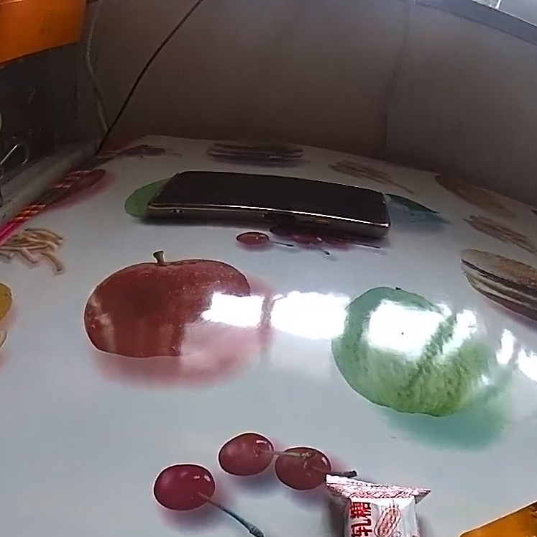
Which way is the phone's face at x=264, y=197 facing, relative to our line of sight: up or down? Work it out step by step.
Normal (right, down, forward): (0.06, -0.84, -0.54)
Result: up

